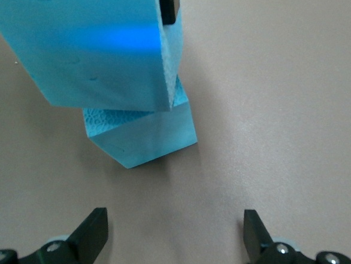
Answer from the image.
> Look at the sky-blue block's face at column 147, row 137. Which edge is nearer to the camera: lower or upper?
Upper
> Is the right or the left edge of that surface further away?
Right
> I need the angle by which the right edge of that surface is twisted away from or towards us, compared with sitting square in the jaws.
19° away
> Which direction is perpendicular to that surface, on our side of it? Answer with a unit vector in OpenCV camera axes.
(0.30, 0.83, -0.47)
